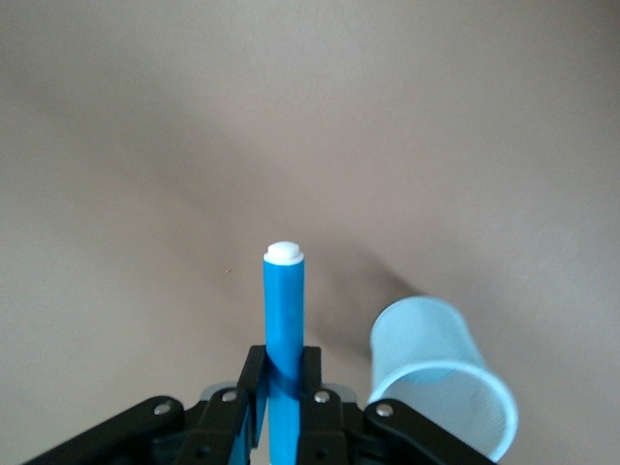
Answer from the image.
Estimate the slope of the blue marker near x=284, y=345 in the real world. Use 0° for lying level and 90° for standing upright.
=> 0°
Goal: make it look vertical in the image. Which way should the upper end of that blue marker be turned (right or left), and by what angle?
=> turn it 1° left
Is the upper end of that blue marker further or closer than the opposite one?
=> closer
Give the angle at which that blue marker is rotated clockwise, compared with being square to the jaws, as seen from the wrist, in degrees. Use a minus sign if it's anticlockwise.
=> 3
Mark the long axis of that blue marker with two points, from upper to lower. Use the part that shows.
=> x=286, y=242 and x=283, y=464
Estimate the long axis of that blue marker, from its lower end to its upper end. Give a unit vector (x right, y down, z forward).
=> (0.03, -0.96, -0.27)
